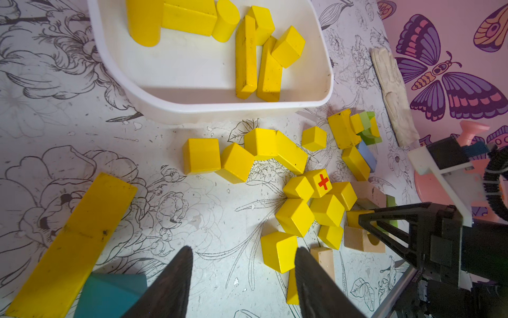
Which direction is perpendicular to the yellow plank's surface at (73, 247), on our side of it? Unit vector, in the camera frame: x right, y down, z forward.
[0.49, -0.19, -0.85]

